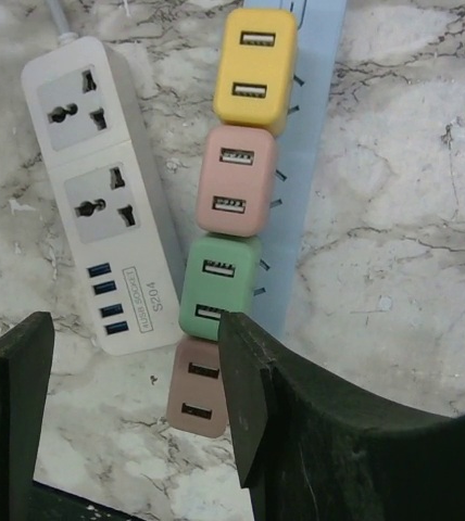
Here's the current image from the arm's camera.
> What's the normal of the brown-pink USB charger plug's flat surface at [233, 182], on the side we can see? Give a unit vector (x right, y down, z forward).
x=-0.12, y=0.12, z=-0.98
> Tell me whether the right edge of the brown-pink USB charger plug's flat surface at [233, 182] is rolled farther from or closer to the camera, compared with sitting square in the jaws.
closer to the camera
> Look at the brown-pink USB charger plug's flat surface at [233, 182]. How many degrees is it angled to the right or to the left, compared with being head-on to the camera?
to the left by 7 deg
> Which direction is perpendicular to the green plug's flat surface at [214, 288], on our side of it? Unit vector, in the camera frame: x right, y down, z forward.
x=-0.11, y=0.12, z=-0.99
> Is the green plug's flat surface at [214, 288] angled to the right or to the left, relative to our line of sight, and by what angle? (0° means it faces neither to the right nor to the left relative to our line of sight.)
to the left by 9 deg
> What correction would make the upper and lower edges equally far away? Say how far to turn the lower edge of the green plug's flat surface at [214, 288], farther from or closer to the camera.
turn it closer to the camera by 11 deg
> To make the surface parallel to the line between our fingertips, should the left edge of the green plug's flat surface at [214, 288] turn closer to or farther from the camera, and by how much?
turn it closer to the camera by 16 deg
